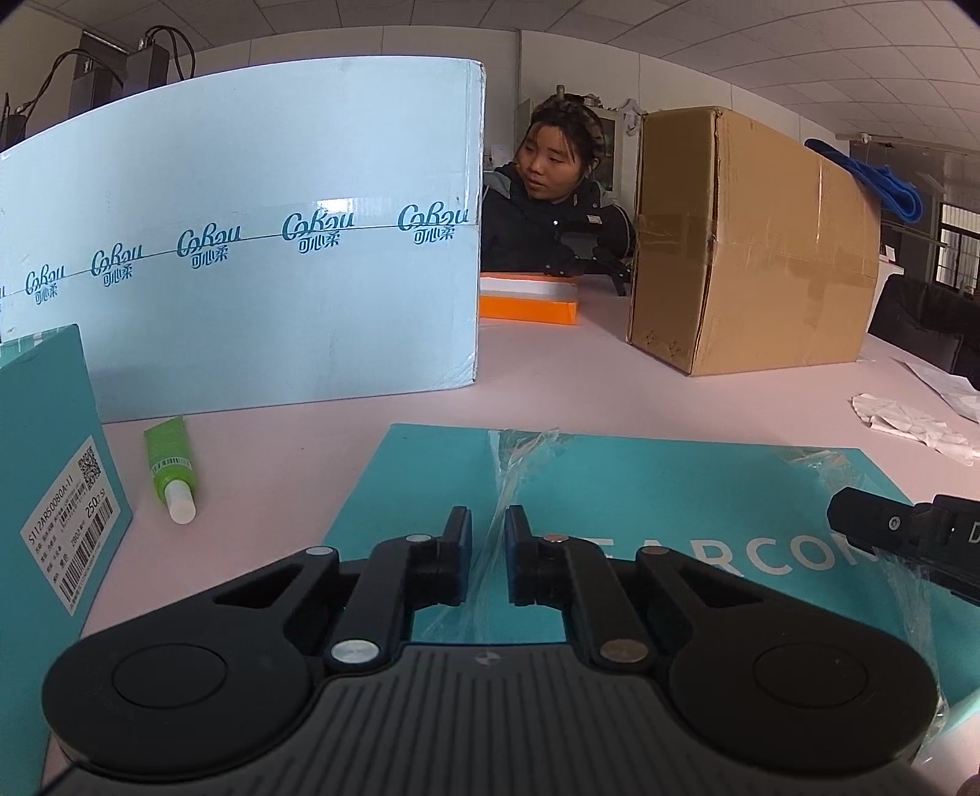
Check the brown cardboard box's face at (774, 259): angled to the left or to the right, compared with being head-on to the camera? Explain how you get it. Normal (right, down, forward): [0.32, 0.38, -0.87]
Result: to the right
